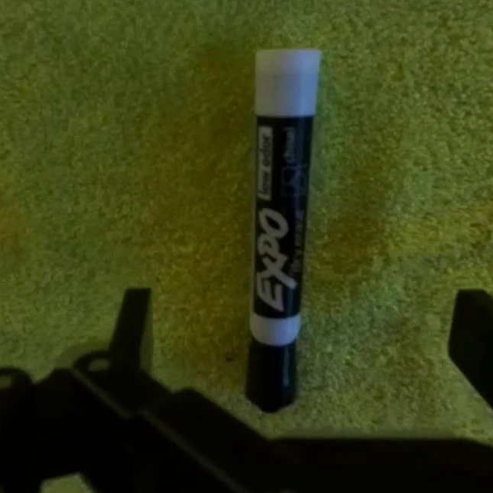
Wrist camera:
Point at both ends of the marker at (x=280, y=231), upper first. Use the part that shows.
(x=291, y=49) and (x=269, y=412)
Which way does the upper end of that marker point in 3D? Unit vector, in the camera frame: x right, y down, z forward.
x=0.04, y=-0.93, z=-0.36
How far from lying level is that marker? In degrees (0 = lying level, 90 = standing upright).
1°
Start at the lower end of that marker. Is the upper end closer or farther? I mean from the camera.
Closer
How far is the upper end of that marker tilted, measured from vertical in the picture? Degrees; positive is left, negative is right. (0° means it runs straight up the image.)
-3
